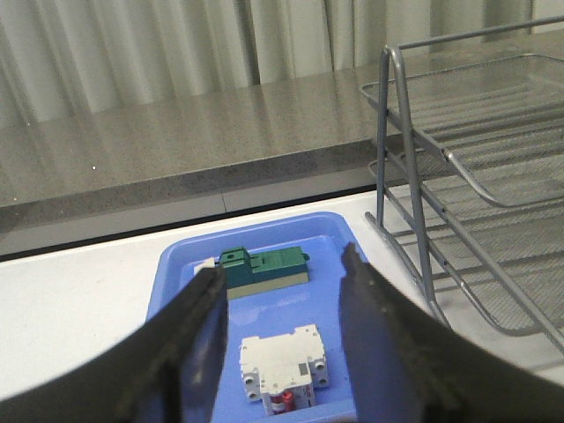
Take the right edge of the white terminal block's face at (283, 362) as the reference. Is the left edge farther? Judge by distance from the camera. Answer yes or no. yes
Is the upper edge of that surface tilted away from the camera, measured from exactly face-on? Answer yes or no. yes
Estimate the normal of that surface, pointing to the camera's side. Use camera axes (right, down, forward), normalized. x=-0.17, y=-0.86, z=-0.48
